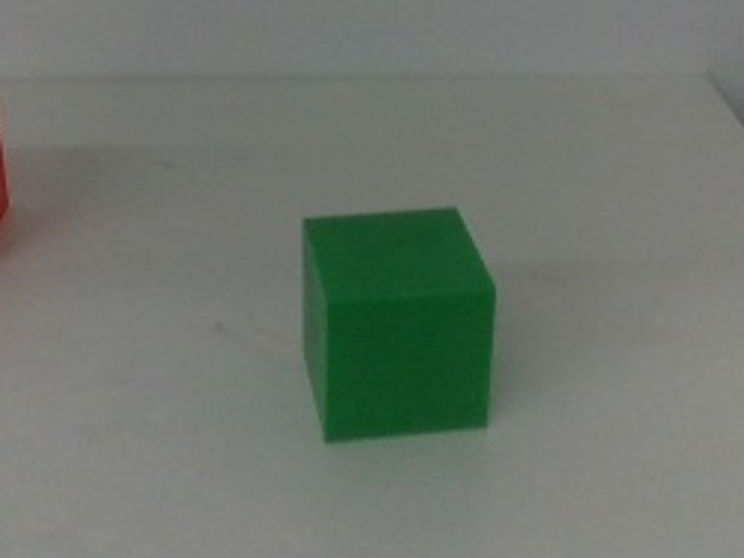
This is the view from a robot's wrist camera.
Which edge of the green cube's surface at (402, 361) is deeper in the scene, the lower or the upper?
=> The lower edge.
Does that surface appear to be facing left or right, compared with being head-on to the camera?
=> Right.
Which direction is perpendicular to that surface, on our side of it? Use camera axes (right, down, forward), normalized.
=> x=0.18, y=0.56, z=-0.81
